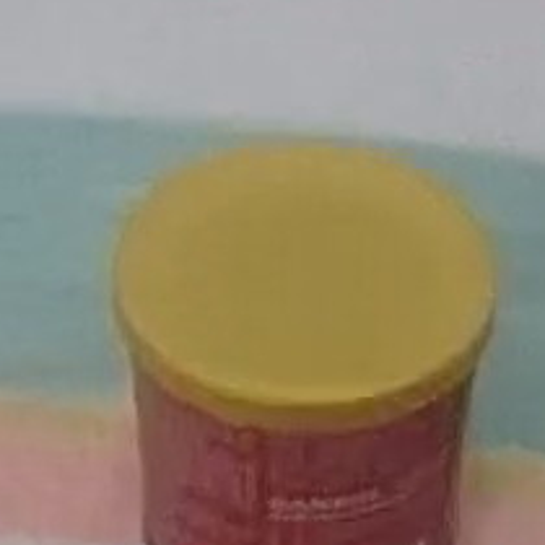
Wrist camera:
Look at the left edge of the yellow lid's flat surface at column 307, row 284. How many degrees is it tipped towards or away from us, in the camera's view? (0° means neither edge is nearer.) Towards us by 3 degrees.
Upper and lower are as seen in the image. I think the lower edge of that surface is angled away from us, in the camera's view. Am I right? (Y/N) N
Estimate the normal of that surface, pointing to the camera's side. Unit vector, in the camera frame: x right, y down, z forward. x=0.02, y=-0.69, z=-0.72
